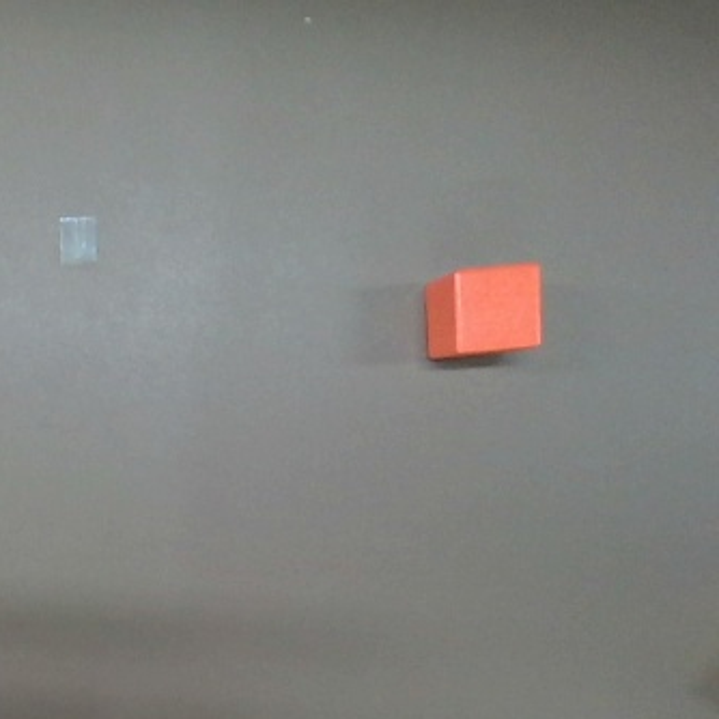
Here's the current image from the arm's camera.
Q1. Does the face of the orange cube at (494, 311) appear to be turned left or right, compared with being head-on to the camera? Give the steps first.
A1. Normal (right, down, forward): x=0.19, y=0.03, z=-0.98
Result: Right.

